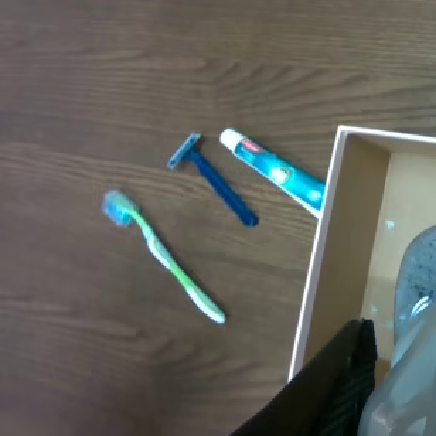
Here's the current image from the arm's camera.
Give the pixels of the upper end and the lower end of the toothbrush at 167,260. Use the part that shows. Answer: 109,191 and 221,324
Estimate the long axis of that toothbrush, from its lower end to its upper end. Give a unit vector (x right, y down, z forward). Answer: x=-0.56, y=-0.67, z=0.49
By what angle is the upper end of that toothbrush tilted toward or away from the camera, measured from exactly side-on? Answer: Away from the camera by 29°.
